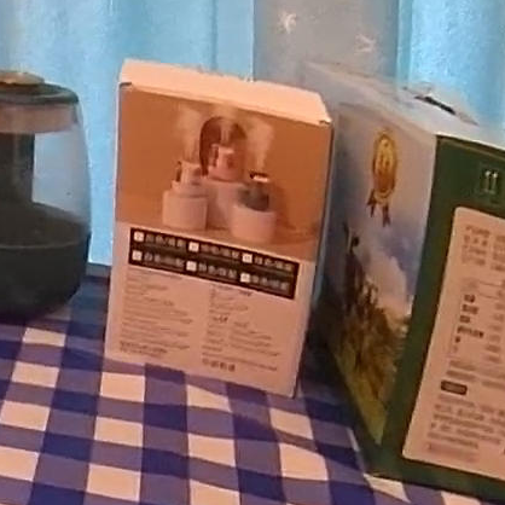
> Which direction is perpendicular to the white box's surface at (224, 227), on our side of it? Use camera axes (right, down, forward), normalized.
(0.03, 0.27, -0.96)
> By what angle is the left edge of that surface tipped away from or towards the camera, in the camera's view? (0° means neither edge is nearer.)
0 degrees
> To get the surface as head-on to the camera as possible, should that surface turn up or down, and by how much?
Turn it up by 14 degrees
